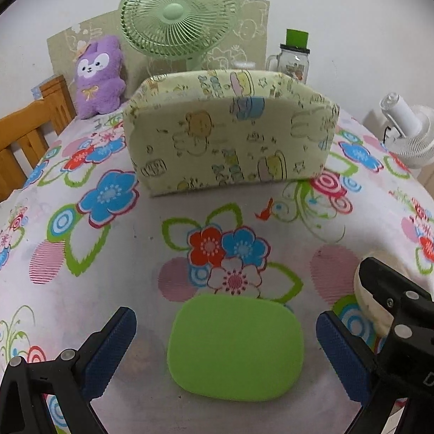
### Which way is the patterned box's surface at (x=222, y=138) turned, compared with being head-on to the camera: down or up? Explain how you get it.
Normal (right, down, forward): (0.16, 0.76, -0.63)
Result: Down

